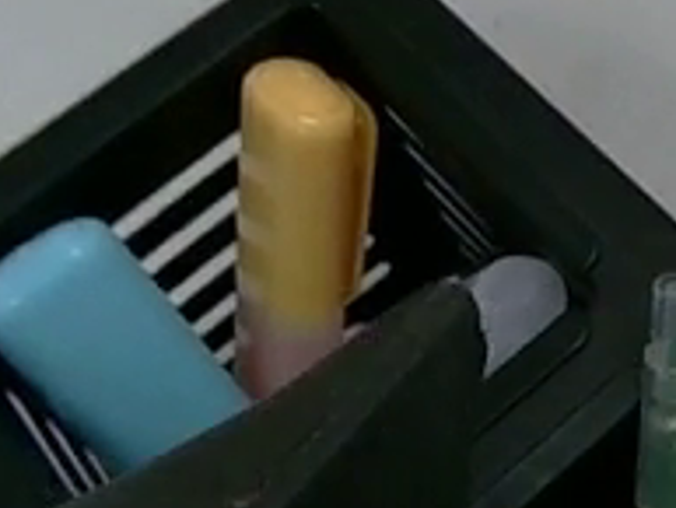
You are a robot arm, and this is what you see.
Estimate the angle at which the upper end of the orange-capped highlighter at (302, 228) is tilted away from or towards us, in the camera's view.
towards by 29 degrees
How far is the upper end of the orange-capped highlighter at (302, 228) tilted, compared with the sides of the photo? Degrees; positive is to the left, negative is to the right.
-5
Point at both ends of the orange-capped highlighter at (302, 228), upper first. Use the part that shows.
(316, 62) and (287, 397)
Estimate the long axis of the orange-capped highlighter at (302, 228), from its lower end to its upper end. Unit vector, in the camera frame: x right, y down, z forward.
[0.07, -0.87, -0.49]
